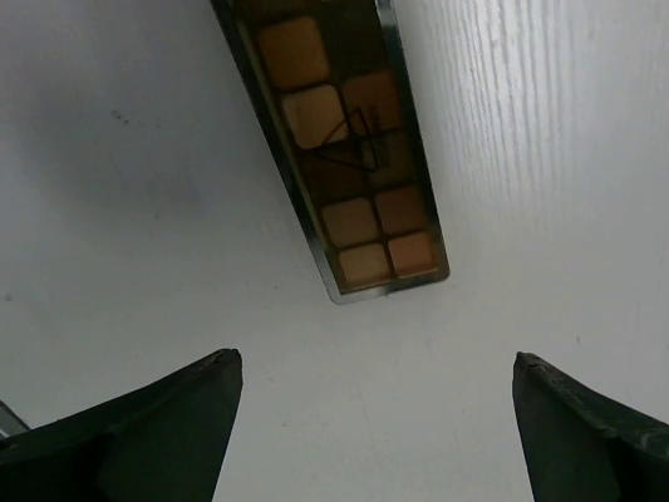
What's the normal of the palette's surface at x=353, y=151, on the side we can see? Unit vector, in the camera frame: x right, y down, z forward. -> [-0.06, 0.50, -0.86]
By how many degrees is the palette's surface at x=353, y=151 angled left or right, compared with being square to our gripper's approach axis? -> Right by 3 degrees
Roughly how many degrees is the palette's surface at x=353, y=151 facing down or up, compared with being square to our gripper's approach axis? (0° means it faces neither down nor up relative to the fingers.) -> Up by 14 degrees
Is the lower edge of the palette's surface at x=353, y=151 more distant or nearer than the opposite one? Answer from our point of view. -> More distant
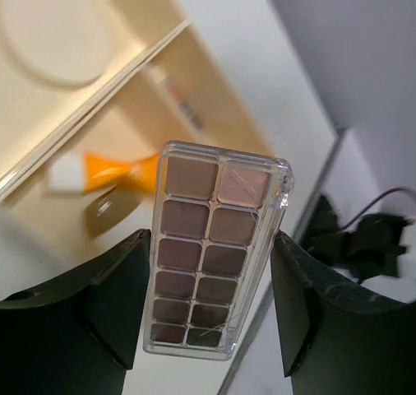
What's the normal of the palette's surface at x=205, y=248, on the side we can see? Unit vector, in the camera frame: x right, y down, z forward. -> [-0.01, 0.49, -0.87]
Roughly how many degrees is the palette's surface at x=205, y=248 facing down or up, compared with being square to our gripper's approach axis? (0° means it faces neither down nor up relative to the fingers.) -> Up by 21 degrees
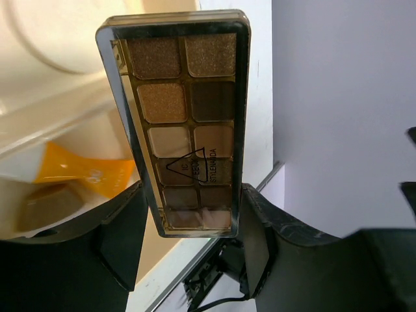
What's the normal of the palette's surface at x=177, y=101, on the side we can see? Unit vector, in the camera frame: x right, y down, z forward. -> [-0.03, 0.65, -0.76]
